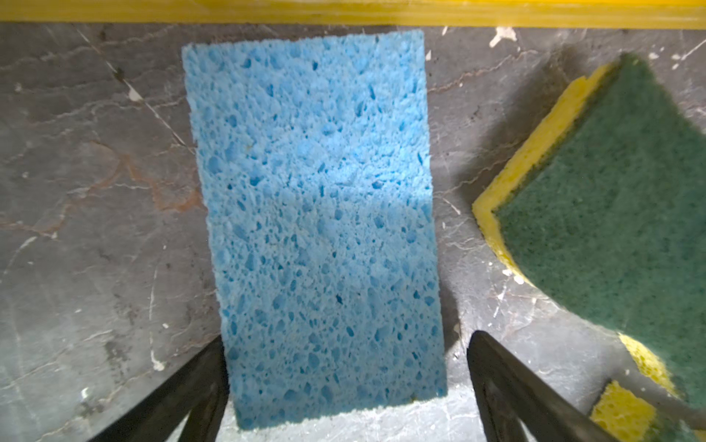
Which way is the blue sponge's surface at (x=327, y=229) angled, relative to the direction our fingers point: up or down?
up
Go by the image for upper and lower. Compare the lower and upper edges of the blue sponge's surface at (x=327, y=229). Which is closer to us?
the upper edge
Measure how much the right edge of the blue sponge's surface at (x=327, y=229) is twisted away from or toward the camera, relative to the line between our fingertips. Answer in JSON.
{"direction": "away", "degrees": 3}
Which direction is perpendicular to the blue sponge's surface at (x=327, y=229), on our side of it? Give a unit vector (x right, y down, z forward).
(0.07, 0.12, -0.99)
